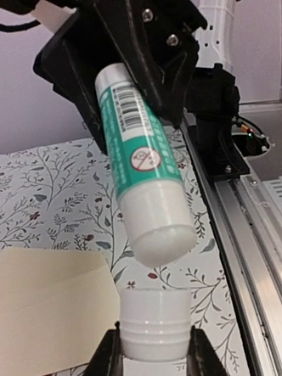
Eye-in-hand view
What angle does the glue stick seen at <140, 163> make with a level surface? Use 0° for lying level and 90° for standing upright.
25°
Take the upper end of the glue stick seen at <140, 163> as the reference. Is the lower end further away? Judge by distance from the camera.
No
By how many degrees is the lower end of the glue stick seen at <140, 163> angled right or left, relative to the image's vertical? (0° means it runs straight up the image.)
16° right
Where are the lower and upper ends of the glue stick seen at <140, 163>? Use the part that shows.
<169, 263> and <111, 64>
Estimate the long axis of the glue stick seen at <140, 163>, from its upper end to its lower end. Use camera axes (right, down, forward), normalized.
[0.23, 0.83, -0.50]
